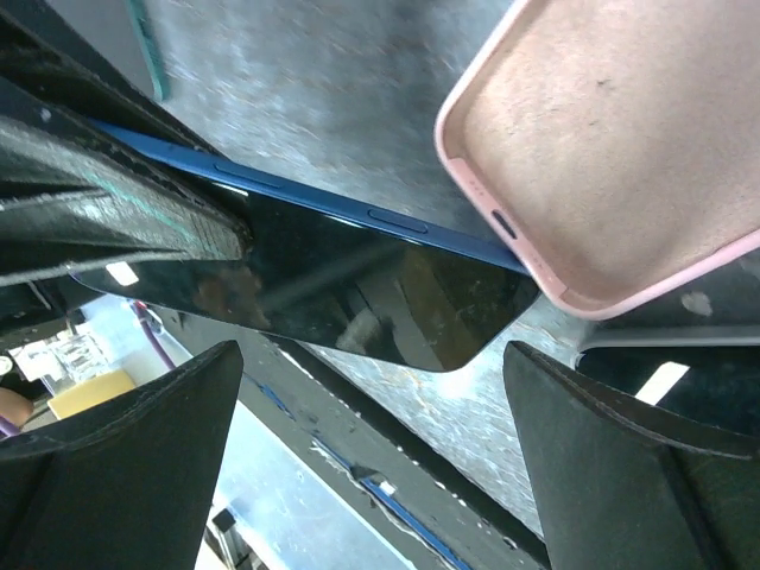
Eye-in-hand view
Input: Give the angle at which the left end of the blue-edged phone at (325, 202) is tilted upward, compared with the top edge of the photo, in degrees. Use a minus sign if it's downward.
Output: 17
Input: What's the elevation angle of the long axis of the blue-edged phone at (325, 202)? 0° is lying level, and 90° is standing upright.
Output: 38 deg
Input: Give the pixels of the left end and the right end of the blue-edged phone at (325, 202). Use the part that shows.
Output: (92, 131) and (529, 266)
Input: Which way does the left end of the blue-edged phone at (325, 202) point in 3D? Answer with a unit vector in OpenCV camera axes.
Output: (-0.94, -0.26, -0.21)
